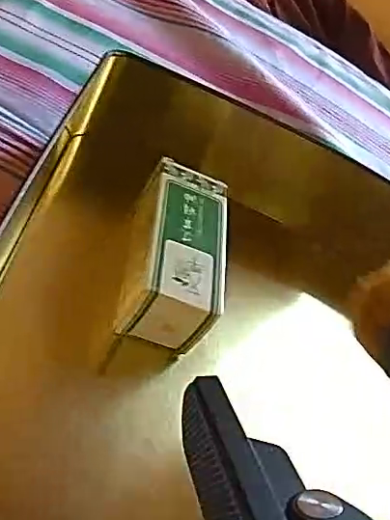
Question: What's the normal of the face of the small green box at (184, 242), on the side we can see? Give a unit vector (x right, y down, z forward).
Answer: (0.41, -0.50, -0.76)

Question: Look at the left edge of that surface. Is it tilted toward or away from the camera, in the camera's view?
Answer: Toward the camera.

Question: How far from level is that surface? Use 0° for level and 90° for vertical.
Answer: 5°.

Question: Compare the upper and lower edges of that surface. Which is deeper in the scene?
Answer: The upper edge.

